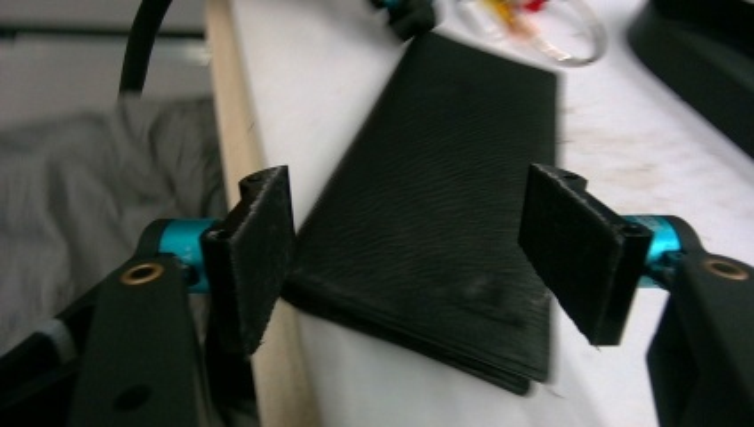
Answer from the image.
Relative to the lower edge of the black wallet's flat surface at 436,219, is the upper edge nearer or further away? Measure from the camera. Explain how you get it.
Normal (right, down, forward): [0.16, -0.58, -0.80]
Result: Further away

